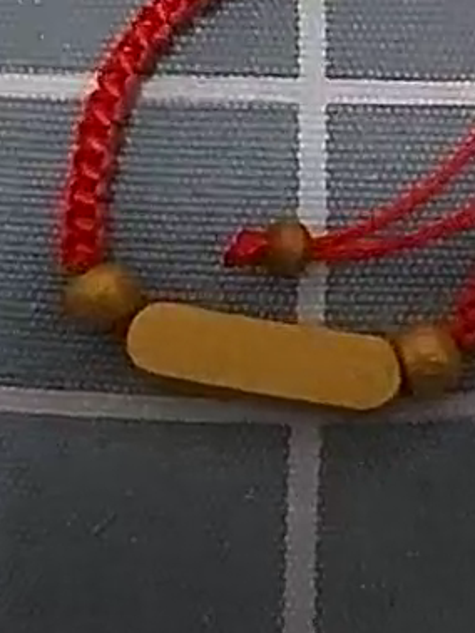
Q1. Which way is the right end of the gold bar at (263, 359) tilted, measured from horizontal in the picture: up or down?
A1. Down.

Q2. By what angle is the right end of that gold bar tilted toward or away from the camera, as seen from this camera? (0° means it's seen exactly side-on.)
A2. 4 deg toward the camera.

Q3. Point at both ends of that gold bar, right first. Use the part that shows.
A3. (401, 381) and (126, 332)

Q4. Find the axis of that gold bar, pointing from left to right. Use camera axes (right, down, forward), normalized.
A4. [0.98, 0.19, -0.09]

